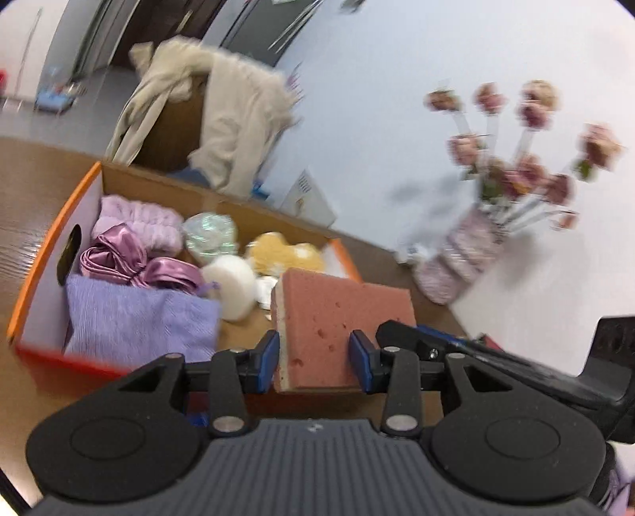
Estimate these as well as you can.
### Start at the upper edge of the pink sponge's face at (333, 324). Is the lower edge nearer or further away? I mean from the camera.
Nearer.

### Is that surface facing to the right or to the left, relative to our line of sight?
Right.

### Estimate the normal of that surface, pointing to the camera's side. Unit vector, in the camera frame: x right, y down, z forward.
x=0.54, y=-0.48, z=-0.69

